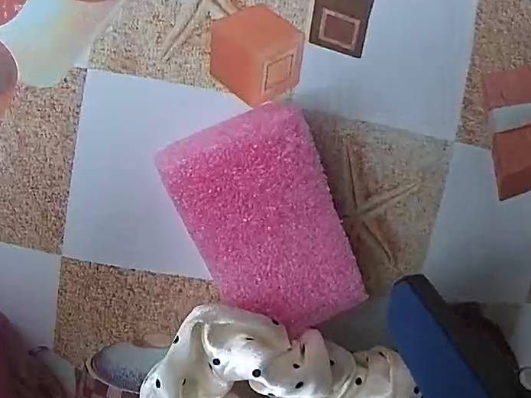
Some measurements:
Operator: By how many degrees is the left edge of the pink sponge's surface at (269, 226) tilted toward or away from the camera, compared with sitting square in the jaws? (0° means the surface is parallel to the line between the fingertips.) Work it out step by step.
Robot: Normal (right, down, forward): [0.20, 0.26, -0.95]
Line between the fingertips: [0.99, 0.00, 0.17]
Result: 2 degrees toward
